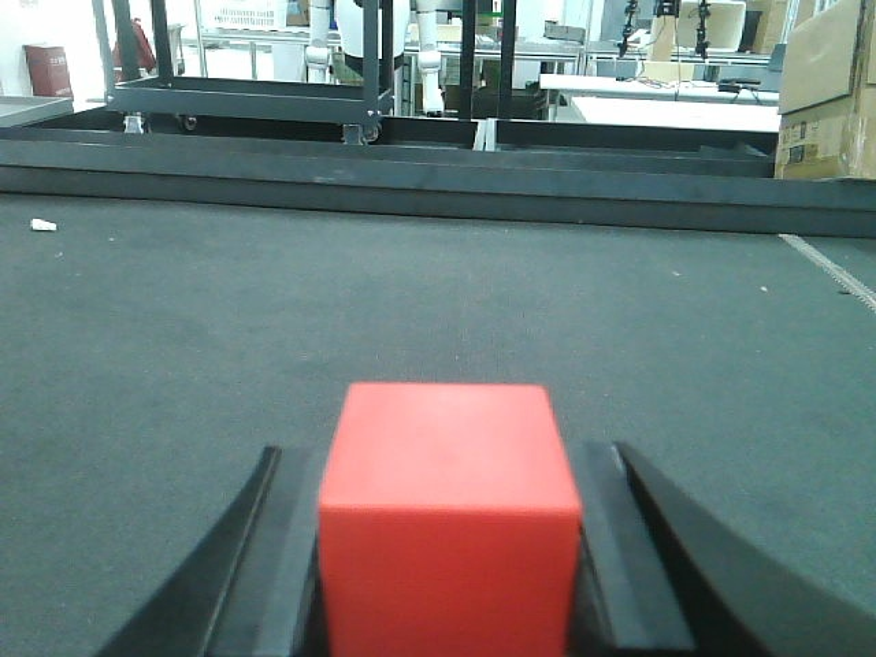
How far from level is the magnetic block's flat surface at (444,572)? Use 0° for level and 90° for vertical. 83 degrees
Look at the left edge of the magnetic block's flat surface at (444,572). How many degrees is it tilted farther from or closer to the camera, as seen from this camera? 0 degrees
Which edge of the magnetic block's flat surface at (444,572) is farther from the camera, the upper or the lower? the lower edge
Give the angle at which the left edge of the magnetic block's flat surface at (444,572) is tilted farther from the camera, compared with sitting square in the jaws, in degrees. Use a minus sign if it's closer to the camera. 1
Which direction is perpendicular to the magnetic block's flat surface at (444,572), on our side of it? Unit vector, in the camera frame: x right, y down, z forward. [0.00, 0.35, -0.94]
